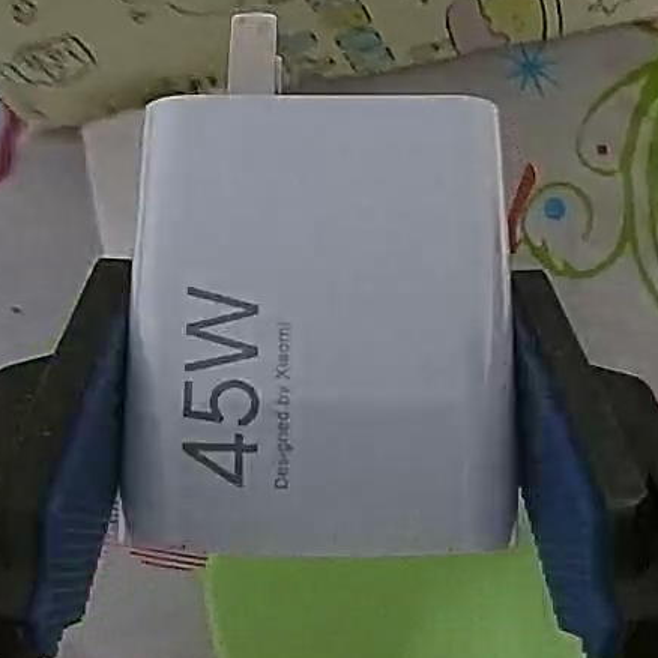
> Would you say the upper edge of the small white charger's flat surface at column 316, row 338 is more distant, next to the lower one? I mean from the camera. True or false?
true
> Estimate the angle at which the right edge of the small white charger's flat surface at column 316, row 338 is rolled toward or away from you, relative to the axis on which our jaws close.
toward by 4°
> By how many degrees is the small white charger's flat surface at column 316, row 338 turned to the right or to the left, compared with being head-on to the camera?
left by 3°
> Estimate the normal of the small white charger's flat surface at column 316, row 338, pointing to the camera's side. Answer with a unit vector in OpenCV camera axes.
[-0.04, -0.17, -0.99]
